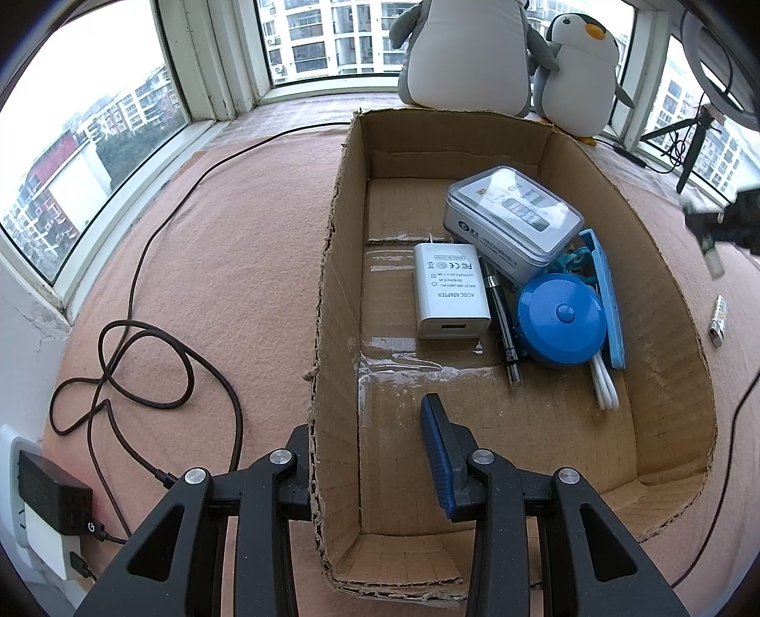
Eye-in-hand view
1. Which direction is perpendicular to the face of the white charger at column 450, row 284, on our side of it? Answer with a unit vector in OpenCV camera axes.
[-0.01, -0.51, -0.86]
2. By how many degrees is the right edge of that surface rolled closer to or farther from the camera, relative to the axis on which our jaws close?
1 degree closer
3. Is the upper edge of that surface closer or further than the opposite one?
further
